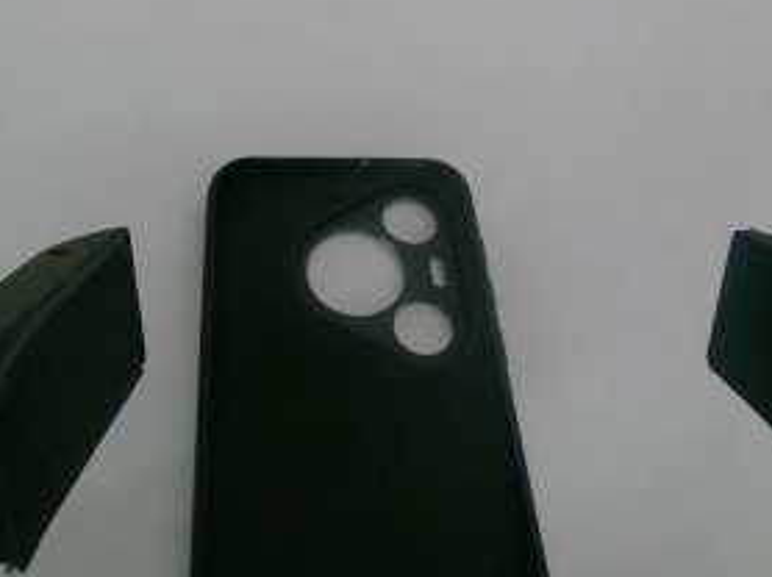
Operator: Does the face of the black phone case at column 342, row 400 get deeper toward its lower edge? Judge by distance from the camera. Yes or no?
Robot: no
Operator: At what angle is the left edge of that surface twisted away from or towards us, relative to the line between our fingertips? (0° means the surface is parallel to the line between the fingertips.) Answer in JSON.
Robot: {"direction": "towards", "degrees": 7}
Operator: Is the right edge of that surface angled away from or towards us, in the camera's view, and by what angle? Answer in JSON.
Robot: {"direction": "away", "degrees": 6}
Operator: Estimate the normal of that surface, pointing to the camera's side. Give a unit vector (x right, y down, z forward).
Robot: x=0.16, y=-0.45, z=-0.88
